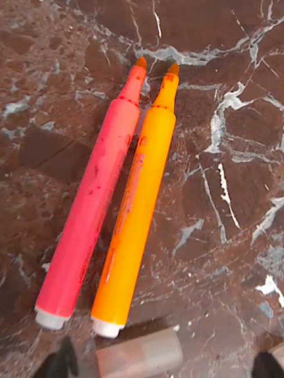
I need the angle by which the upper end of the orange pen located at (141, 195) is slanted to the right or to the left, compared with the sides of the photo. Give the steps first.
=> Ends: upper (176, 63); lower (104, 336)
Result: 15° to the right.
